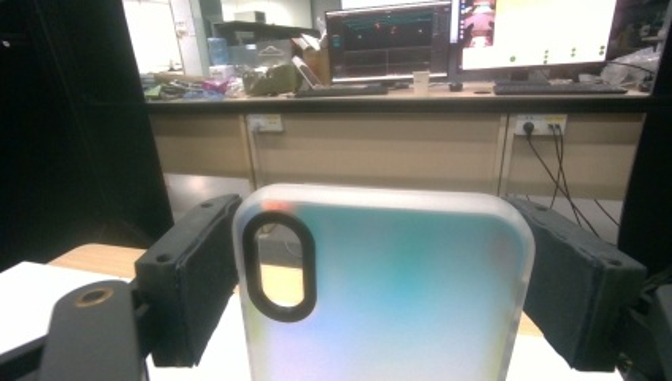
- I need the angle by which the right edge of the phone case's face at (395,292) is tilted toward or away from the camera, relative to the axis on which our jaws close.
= 3° toward
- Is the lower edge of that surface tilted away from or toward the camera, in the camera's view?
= away
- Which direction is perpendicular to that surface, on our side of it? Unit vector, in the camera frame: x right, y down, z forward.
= x=-0.04, y=0.27, z=-0.96
